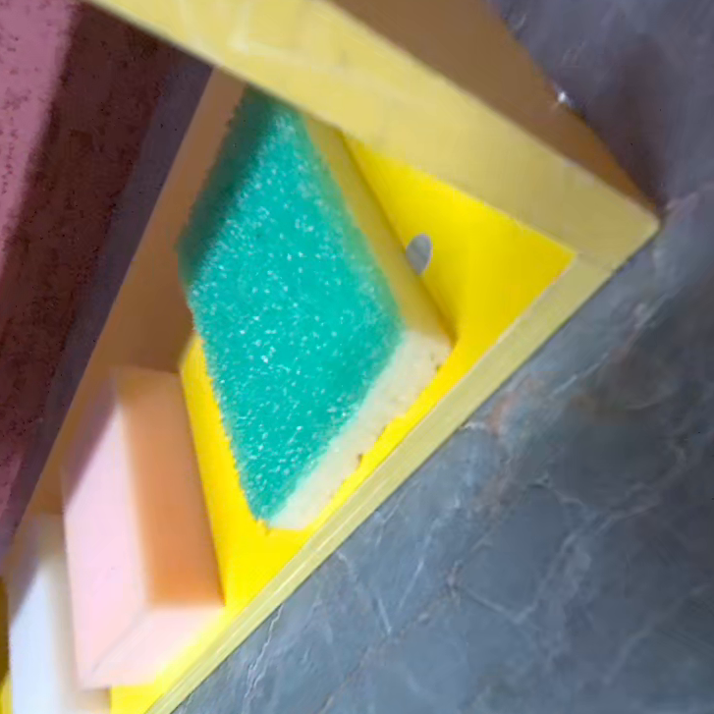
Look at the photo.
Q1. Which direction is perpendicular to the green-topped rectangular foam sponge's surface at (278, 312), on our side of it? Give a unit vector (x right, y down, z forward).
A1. (-0.75, -0.19, -0.64)

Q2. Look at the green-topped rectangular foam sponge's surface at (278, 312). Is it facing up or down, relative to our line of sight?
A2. Up.

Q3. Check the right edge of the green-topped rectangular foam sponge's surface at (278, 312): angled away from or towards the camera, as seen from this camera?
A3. Towards the camera.

